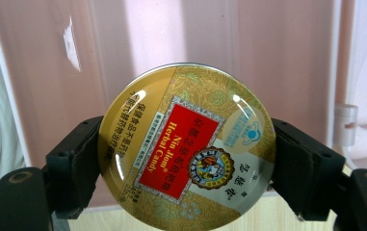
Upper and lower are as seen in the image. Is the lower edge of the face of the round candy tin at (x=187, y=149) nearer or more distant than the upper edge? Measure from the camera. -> More distant.
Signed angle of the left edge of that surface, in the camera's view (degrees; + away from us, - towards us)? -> -4
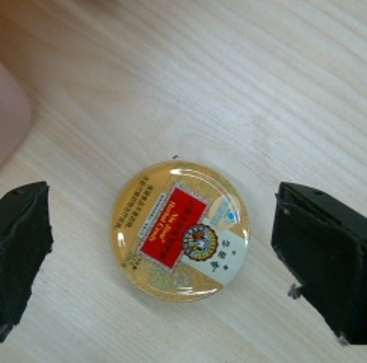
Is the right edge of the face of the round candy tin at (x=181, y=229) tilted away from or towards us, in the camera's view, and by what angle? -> 7° away from us.
